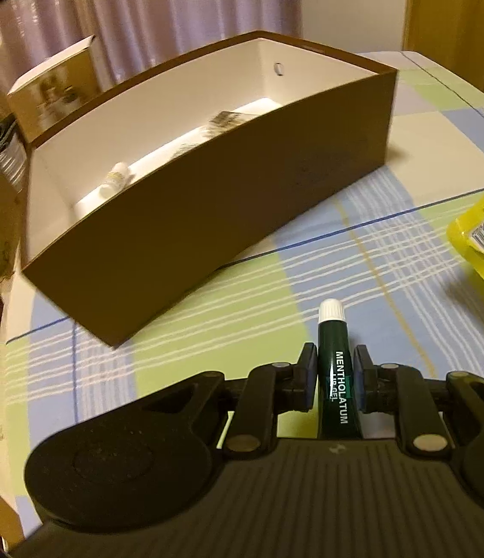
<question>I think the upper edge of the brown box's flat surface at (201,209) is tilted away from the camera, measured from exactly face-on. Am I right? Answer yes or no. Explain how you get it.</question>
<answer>Normal (right, down, forward): [0.55, 0.64, -0.55]
Result: No</answer>
